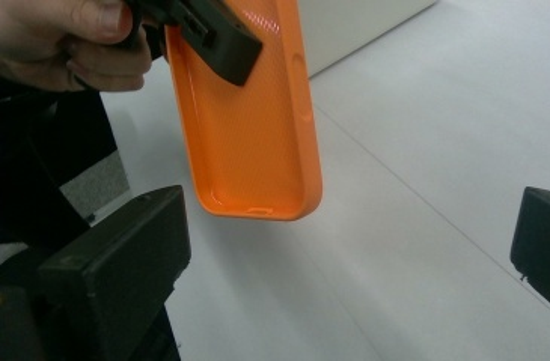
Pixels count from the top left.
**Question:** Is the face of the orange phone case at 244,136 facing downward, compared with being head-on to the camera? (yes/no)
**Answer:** Yes

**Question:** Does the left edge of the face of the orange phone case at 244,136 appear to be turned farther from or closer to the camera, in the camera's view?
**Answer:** Farther

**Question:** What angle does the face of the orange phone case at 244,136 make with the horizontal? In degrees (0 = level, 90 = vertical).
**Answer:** 49°

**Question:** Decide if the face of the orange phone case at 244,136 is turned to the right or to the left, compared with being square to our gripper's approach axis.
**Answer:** Left

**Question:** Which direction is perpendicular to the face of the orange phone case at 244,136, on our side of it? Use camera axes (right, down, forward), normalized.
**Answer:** [-0.65, 0.22, -0.73]

